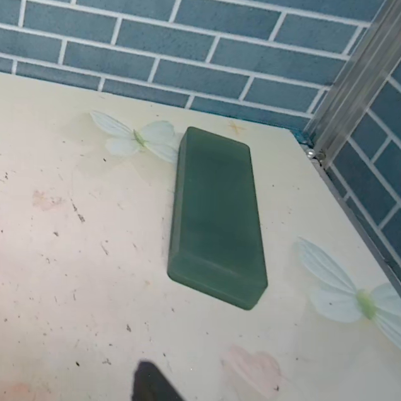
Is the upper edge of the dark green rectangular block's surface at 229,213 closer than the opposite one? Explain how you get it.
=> Normal (right, down, forward): (0.36, -0.73, -0.58)
Result: no
